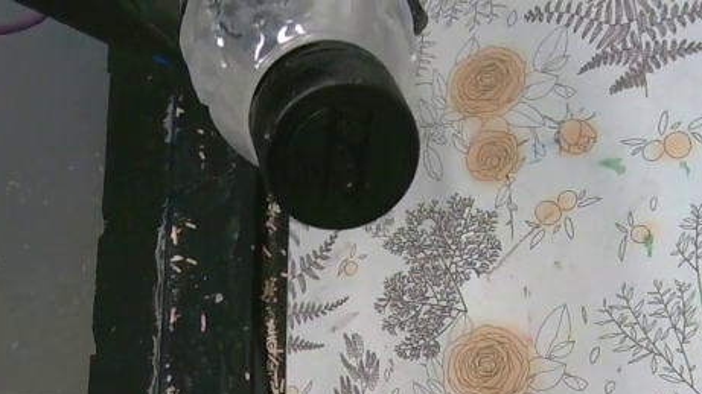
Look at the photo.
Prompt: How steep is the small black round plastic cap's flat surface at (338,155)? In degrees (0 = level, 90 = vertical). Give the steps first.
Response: Normal (right, down, forward): x=0.13, y=0.39, z=-0.91
Up: x=-0.42, y=-0.41, z=-0.81
Result: 58 degrees

